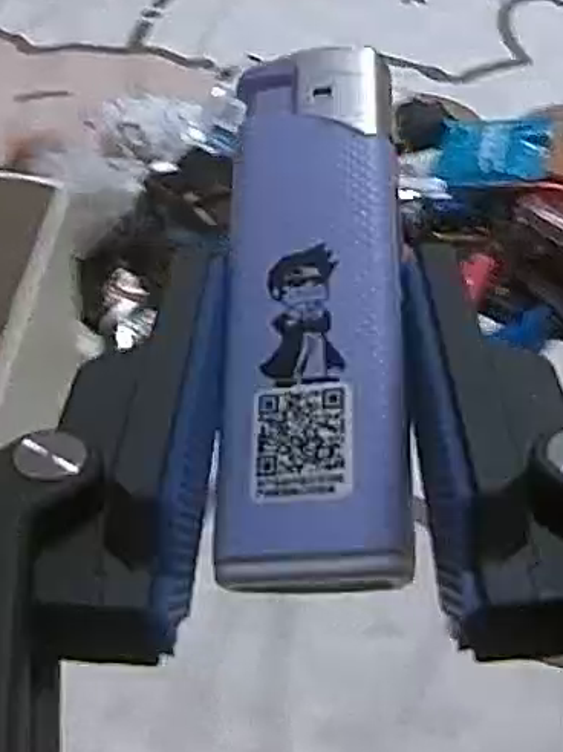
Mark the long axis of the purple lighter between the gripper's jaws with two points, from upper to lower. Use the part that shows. (323,47) and (303,591)
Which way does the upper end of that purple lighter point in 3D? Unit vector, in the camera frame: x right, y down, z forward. (0.05, -0.91, 0.42)
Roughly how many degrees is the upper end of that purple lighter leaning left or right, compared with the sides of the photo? Right by 2°
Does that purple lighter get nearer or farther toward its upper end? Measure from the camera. Farther
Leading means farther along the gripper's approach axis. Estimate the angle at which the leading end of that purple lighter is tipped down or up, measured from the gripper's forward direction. Up by 30°
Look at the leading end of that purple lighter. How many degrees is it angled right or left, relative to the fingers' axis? Right by 3°
